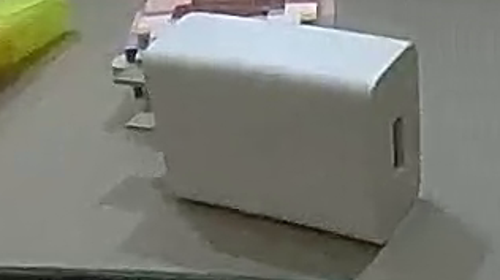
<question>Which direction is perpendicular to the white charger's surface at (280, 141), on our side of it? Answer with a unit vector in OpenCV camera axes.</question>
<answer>x=-0.46, y=0.51, z=-0.72</answer>
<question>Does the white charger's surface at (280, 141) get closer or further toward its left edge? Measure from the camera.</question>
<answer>further</answer>
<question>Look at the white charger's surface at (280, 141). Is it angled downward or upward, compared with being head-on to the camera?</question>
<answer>downward</answer>
